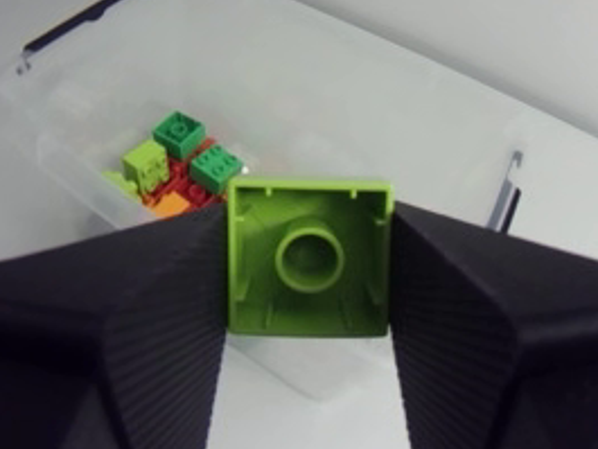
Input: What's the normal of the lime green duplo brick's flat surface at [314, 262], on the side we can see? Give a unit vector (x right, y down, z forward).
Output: (-0.02, 0.22, -0.98)
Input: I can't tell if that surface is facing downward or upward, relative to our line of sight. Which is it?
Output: Down
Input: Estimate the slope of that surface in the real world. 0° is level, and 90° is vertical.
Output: 46°
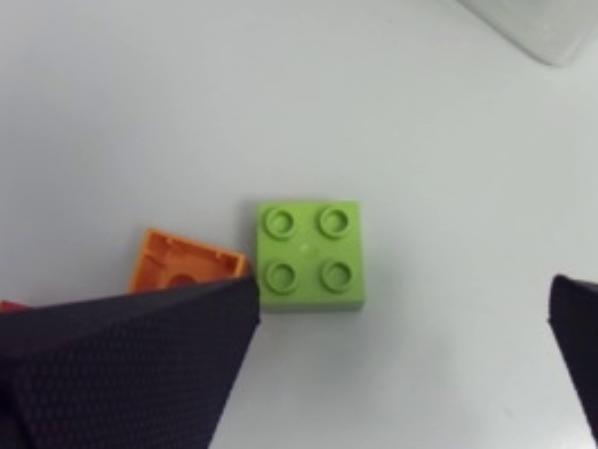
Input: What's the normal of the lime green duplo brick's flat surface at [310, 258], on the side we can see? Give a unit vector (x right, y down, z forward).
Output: (-0.03, -0.28, -0.96)
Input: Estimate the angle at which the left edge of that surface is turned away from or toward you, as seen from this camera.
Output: 1° away
